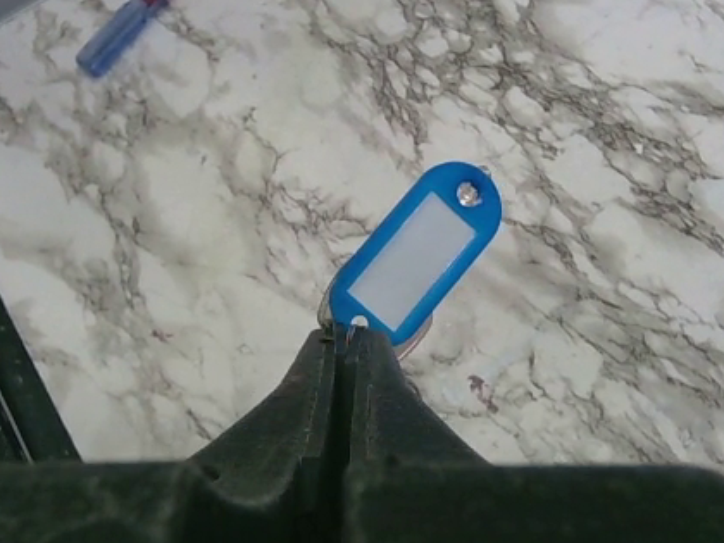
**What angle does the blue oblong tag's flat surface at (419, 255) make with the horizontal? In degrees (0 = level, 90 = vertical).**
27 deg

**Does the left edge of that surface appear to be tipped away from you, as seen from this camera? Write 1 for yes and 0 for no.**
0

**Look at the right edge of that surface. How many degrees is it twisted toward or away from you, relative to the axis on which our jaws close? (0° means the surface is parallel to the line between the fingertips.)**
Away by 10 deg

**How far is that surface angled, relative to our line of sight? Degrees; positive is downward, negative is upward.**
-7

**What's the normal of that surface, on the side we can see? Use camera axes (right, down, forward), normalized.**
[0.14, -0.10, -0.99]

